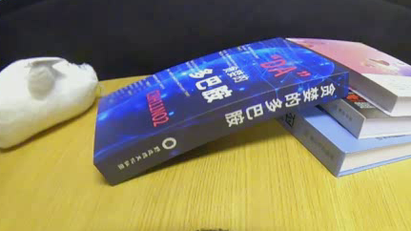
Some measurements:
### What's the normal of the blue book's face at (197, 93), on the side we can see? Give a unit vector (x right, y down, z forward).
[-0.29, -0.80, -0.53]

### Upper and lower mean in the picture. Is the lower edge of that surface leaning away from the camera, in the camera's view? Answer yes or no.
no

